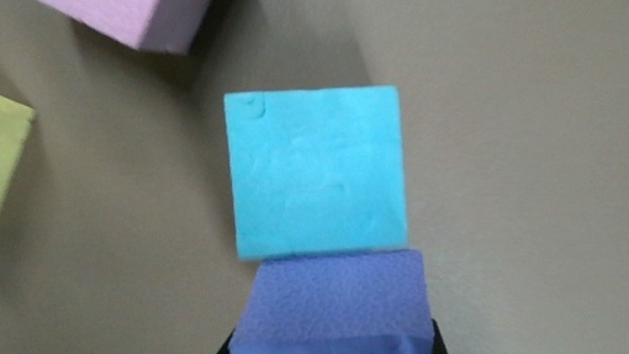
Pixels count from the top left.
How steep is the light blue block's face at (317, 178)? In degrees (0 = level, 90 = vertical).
1 deg

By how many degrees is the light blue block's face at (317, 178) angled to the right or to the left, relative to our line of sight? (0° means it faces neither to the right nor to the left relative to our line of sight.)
1 deg left

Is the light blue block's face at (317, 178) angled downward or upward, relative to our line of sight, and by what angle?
10 deg down

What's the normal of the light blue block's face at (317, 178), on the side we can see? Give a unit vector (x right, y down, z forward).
[-0.02, 0.18, -0.98]

